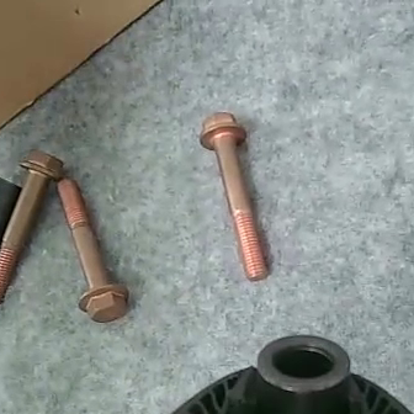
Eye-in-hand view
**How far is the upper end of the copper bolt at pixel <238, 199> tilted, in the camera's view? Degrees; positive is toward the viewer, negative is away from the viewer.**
-25

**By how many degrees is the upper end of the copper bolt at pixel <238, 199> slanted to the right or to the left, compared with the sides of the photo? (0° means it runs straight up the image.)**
left by 14°

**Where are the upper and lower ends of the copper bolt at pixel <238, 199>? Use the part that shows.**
<216, 113> and <258, 280>

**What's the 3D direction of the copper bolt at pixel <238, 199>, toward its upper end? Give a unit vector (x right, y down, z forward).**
[-0.19, -0.89, 0.41]

